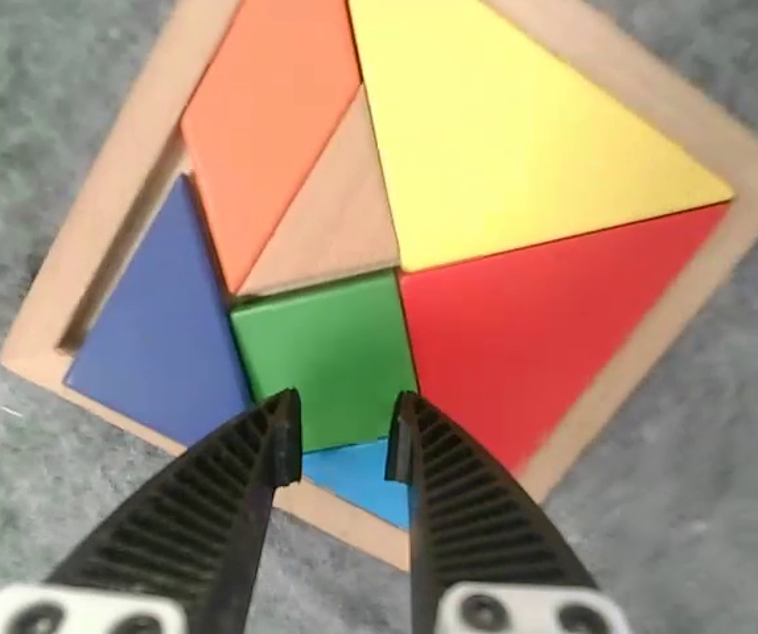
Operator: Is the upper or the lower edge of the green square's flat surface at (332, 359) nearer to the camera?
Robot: Upper.
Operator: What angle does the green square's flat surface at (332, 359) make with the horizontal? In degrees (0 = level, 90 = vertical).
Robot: 2 degrees.
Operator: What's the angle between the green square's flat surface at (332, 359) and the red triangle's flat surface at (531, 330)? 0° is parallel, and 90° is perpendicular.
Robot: 3 degrees.
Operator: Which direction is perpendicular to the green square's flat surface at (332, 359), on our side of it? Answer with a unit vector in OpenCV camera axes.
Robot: [0.07, 0.28, -0.96]
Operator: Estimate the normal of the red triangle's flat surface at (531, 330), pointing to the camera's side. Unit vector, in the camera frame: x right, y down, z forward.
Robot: [0.11, 0.32, -0.94]
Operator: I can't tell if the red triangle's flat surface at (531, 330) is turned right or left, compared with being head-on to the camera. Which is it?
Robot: Right.
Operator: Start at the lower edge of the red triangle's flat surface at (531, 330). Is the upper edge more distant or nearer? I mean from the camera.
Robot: Nearer.
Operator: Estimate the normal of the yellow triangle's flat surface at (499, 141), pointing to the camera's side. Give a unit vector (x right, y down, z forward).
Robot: [0.10, 0.28, -0.95]
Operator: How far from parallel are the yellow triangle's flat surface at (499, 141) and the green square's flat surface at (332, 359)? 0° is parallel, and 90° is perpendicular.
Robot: 2 degrees.
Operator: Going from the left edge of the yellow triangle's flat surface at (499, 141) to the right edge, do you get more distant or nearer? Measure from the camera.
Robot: More distant.
